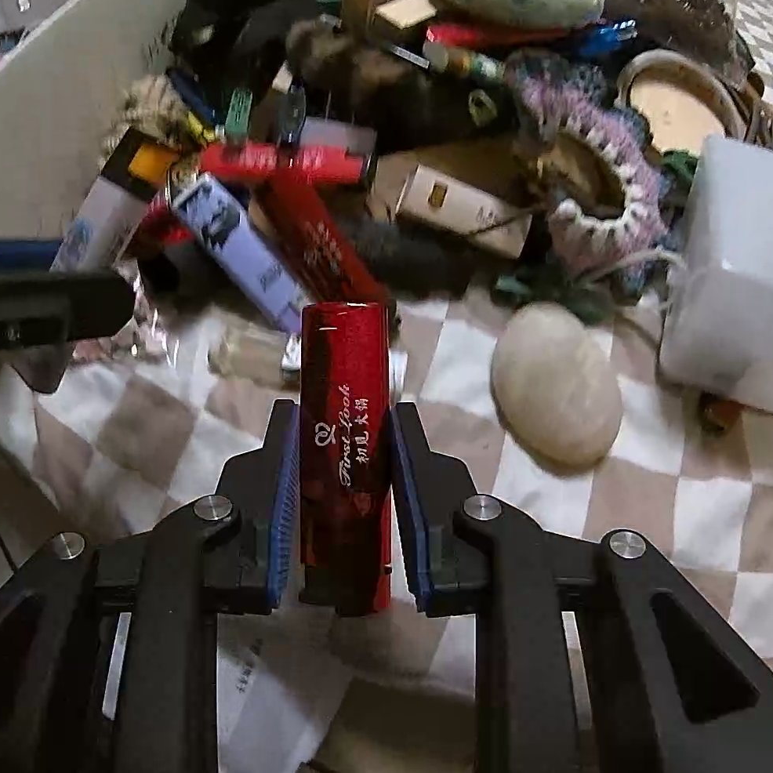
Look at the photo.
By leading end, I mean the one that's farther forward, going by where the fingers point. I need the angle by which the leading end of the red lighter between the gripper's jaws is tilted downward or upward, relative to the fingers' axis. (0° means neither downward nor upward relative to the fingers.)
58 deg upward.

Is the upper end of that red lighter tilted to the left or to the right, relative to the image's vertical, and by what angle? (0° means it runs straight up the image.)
2 deg to the left.

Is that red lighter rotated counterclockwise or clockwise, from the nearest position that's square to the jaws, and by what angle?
3 deg counterclockwise.

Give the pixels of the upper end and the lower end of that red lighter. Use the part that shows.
(339, 302) and (351, 615)

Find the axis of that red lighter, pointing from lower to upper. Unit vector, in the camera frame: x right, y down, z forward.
[-0.06, -0.99, 0.10]

